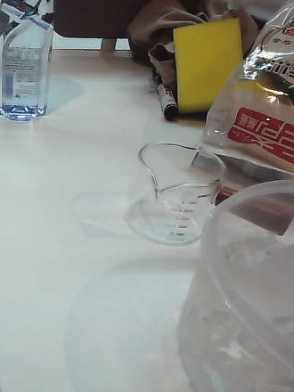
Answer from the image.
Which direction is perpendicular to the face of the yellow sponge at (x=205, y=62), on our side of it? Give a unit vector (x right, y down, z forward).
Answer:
(0.02, -0.26, -0.96)
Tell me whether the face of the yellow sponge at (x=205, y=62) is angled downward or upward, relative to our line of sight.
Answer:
Up.
